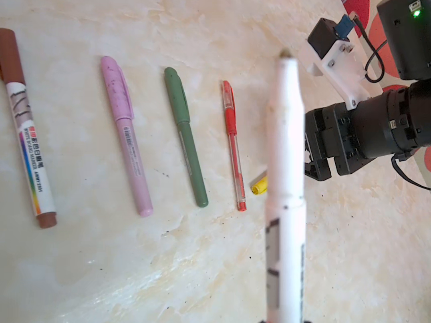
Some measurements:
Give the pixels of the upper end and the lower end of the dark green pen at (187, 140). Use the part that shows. (169, 67) and (203, 207)
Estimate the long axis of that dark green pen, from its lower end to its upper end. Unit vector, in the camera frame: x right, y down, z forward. (-0.24, -0.93, 0.30)
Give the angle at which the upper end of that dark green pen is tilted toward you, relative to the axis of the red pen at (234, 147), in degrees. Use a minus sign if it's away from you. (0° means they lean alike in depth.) 4
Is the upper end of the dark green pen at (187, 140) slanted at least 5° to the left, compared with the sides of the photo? yep
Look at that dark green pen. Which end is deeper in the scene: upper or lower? upper
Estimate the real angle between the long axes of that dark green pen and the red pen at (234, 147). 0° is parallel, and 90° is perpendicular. 9°
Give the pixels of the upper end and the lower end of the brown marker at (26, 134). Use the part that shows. (0, 28) and (49, 227)
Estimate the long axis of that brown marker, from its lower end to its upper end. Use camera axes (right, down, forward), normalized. (-0.32, -0.90, 0.29)
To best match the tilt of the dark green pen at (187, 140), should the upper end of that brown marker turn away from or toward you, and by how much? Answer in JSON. {"turn": "toward", "degrees": 2}
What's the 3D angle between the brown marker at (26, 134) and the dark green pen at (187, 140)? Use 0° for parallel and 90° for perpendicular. 5°
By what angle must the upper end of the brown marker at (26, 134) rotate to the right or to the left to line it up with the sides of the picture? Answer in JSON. {"turn": "right", "degrees": 14}
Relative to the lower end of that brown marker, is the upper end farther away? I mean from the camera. yep
